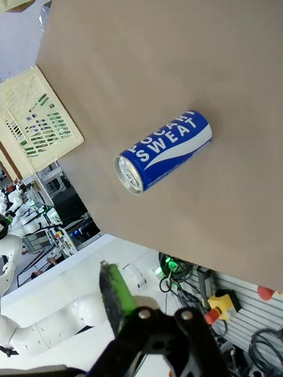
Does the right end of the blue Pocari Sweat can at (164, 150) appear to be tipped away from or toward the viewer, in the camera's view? away from the viewer
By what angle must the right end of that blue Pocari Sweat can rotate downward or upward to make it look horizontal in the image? turn it downward by 39°
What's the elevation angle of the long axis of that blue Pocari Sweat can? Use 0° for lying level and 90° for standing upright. 86°
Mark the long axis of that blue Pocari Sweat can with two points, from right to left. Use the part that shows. (204, 117) and (122, 183)
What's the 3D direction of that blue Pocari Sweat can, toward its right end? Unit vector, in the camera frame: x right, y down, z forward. x=0.71, y=-0.56, z=0.42
